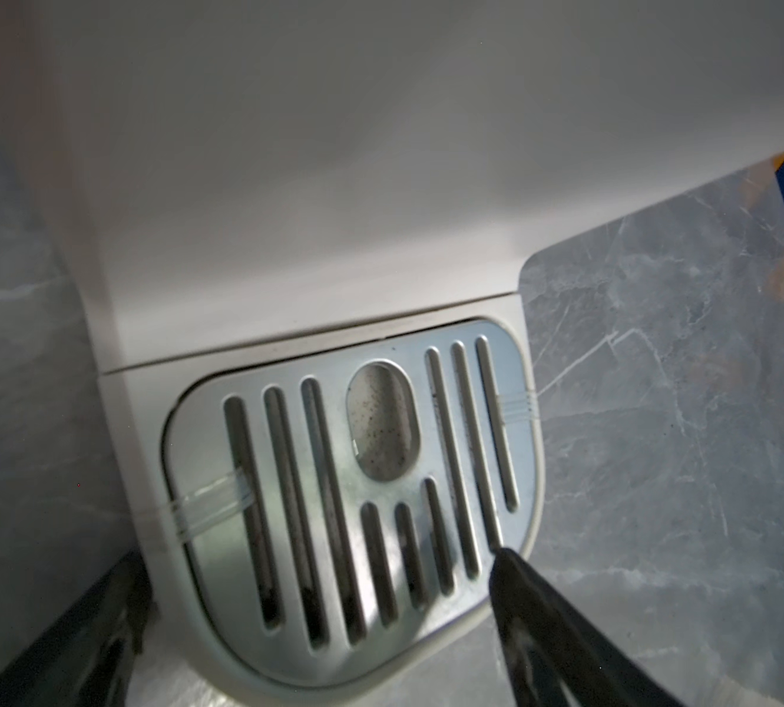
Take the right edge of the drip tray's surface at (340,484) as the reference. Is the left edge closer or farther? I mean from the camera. closer
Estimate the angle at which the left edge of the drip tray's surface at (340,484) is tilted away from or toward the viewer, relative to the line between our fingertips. toward by 21°
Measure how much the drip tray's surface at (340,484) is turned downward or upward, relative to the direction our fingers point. up by 34°
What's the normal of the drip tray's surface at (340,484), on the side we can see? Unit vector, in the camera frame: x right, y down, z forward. x=0.51, y=-0.10, z=-0.85
